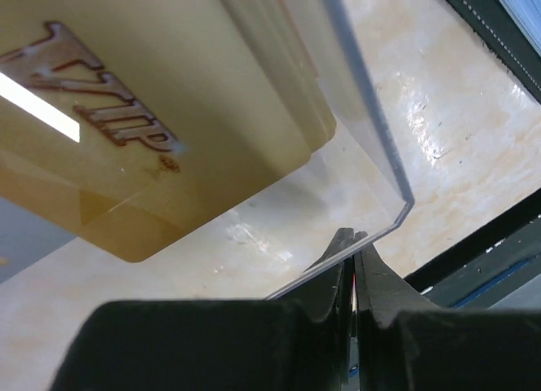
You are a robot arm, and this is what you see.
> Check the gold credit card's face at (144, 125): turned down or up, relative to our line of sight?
down
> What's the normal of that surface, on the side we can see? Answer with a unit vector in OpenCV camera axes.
(0.27, 0.64, -0.72)
